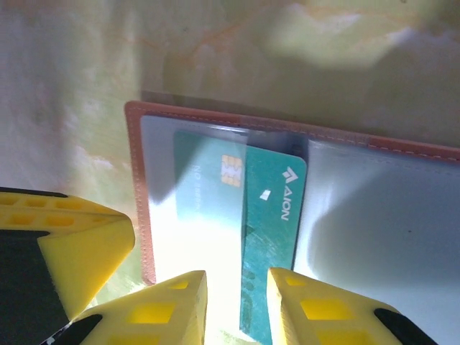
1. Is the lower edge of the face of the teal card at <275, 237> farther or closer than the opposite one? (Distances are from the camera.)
Farther
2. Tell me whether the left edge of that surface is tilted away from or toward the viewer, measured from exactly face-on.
Away from the viewer
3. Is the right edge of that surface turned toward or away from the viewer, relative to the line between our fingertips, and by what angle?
31° toward the viewer
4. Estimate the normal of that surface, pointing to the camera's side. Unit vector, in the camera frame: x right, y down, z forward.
[-0.52, 0.31, -0.80]
